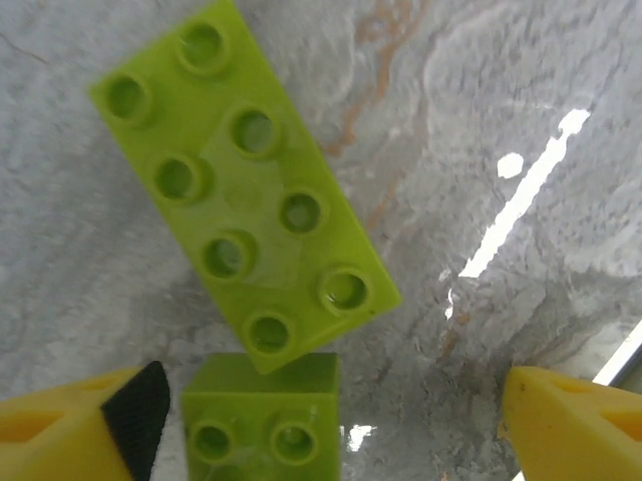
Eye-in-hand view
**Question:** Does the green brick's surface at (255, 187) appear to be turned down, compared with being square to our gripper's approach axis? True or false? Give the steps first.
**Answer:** Normal (right, down, forward): (-0.06, 0.13, -0.99)
Fingers: (0.02, -0.43, 0.90)
Result: false

